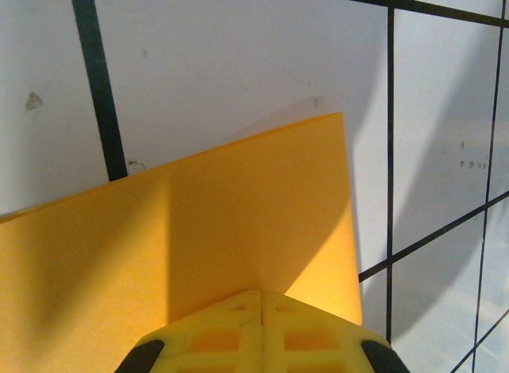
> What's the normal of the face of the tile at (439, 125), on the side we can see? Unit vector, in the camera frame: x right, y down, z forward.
x=0.57, y=0.13, z=-0.81
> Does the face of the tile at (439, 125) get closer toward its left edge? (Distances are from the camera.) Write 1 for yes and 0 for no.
1
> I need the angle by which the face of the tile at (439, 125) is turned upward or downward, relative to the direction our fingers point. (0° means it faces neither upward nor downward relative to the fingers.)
16° up.
